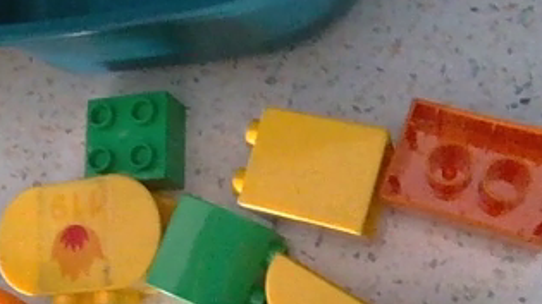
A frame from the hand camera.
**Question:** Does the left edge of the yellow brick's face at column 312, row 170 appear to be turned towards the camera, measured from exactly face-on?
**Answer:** No.

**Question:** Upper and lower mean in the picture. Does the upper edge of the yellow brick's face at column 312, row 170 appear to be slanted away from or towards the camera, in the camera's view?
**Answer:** Away.

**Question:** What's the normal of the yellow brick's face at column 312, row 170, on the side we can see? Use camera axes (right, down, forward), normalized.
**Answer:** (-0.24, -0.23, -0.94)

